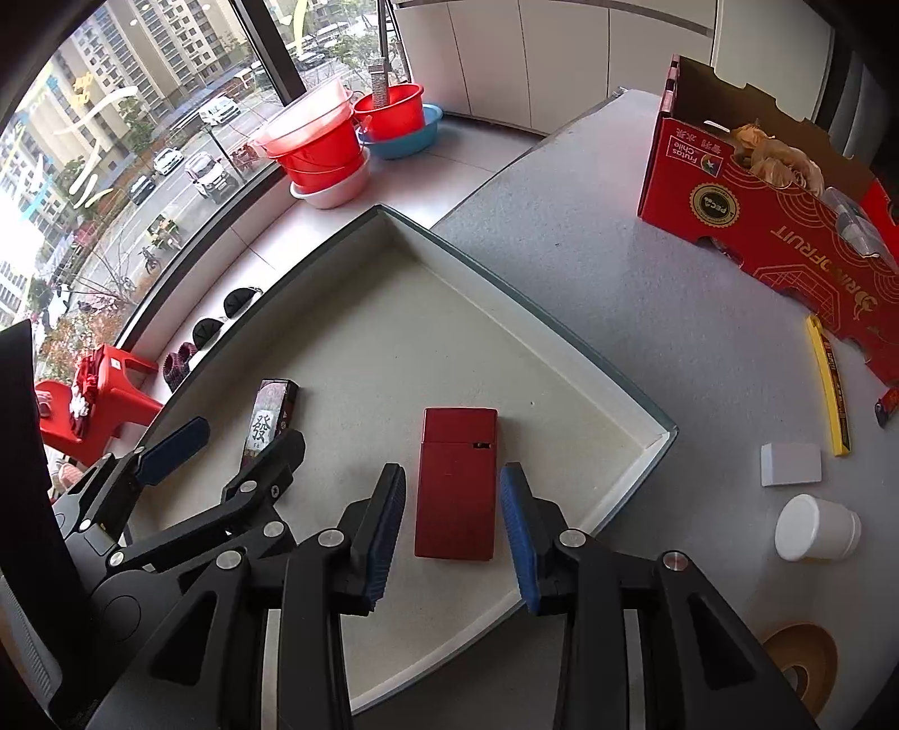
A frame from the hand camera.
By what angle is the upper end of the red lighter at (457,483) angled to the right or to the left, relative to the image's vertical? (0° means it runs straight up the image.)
4° to the right
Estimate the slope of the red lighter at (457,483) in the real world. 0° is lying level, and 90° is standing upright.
1°
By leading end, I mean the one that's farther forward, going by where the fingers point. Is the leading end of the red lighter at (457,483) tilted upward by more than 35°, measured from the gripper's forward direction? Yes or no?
yes
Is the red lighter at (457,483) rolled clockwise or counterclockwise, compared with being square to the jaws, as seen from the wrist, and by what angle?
4° clockwise
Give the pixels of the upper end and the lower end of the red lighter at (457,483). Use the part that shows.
(462,407) and (452,559)
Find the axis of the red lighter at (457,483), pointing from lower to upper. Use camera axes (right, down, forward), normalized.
x=0.07, y=-0.92, z=0.39
